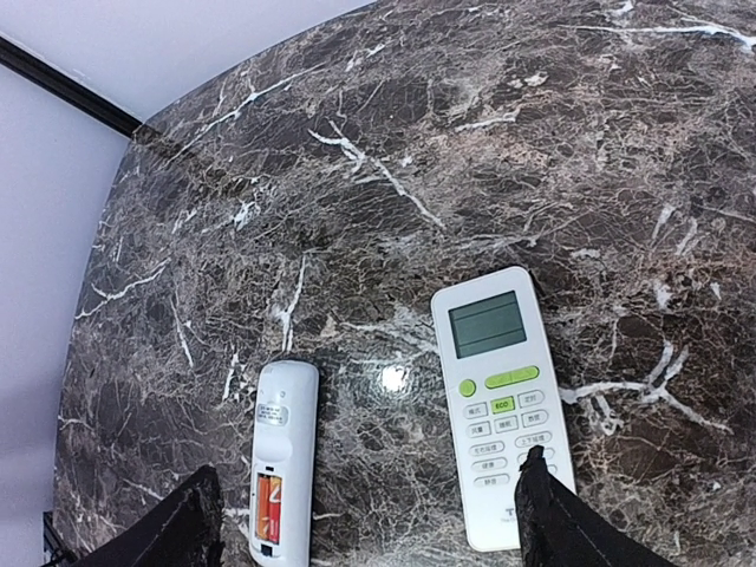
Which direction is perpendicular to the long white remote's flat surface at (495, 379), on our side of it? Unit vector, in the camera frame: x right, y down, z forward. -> [-0.49, -0.29, -0.82]
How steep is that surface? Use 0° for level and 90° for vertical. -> 1 deg.
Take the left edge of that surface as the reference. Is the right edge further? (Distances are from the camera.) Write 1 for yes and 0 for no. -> 0
